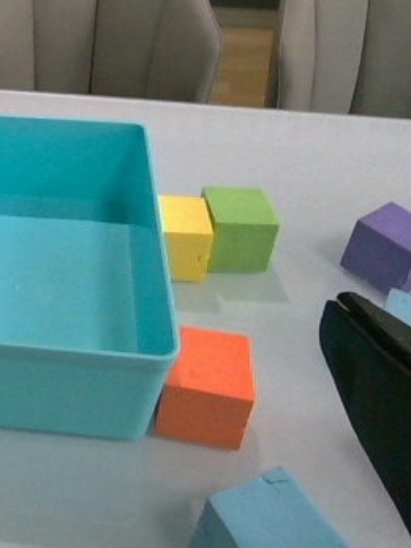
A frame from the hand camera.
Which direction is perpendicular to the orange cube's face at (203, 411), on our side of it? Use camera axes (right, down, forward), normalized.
(0.03, 0.65, -0.76)

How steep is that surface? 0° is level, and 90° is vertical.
89°

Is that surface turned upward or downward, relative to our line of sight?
downward

